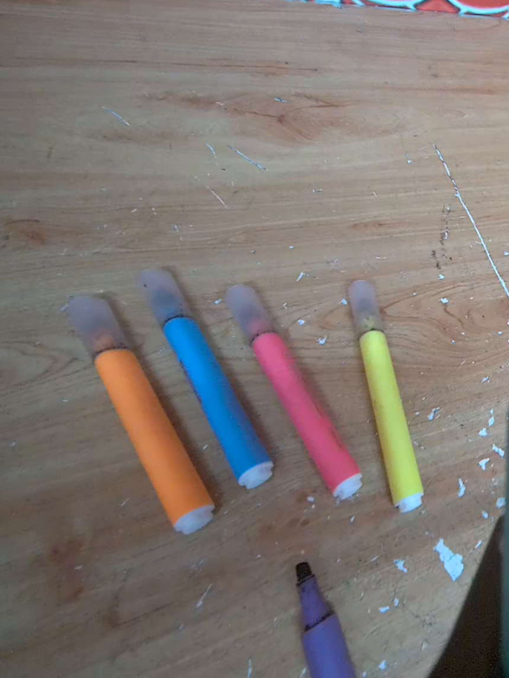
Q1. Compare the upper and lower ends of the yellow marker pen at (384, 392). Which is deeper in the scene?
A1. upper

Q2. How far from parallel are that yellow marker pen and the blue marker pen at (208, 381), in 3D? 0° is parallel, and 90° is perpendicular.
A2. 19°

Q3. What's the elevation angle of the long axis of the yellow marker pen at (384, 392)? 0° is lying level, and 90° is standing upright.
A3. 1°

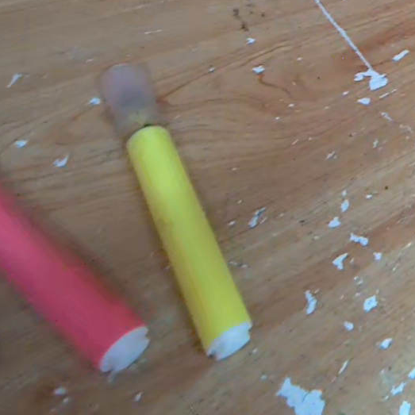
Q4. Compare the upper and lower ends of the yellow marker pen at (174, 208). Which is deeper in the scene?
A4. upper

